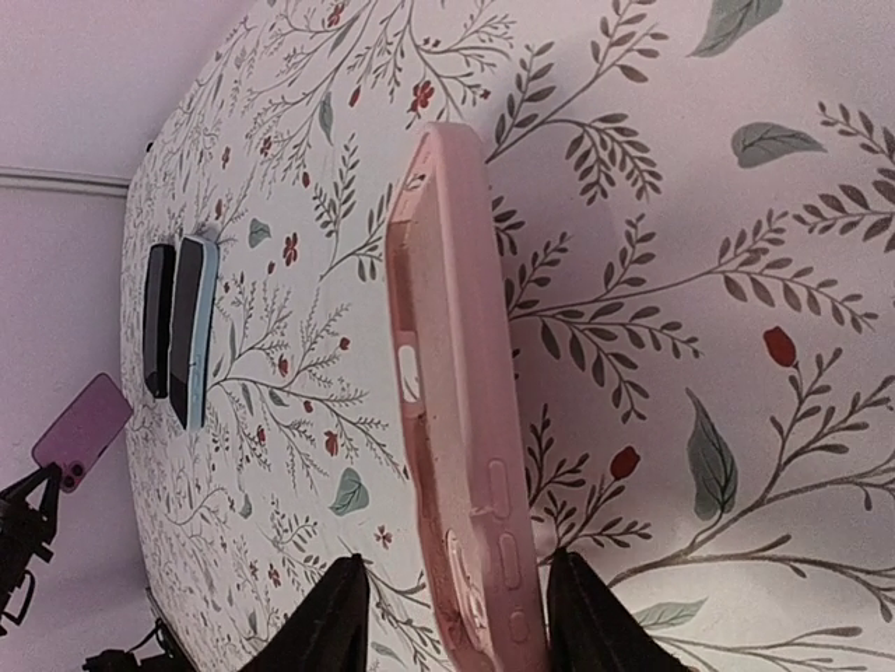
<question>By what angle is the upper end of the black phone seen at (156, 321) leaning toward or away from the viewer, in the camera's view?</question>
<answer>Toward by 3°</answer>
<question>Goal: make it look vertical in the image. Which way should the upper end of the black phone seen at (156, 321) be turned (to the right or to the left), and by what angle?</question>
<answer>Turn it left by 2°</answer>
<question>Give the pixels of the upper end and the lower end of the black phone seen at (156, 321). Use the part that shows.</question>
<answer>(162, 244) and (156, 398)</answer>
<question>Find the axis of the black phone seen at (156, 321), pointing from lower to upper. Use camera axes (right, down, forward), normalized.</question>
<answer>(0.07, -1.00, -0.05)</answer>
